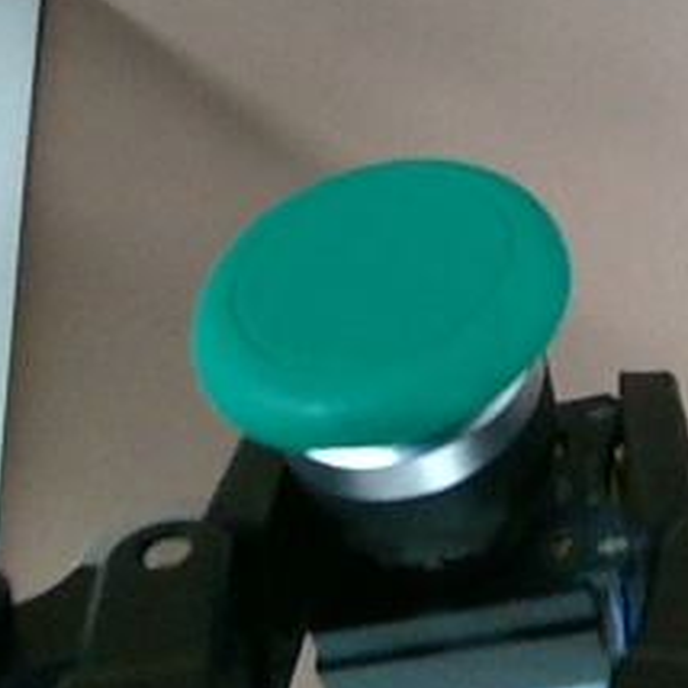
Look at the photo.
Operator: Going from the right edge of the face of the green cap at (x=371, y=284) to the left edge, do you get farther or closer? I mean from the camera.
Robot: Farther.
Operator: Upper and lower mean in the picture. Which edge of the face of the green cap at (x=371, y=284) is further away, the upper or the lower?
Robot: The upper edge.
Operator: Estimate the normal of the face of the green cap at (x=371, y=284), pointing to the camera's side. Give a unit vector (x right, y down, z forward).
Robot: x=-0.20, y=-0.68, z=-0.70
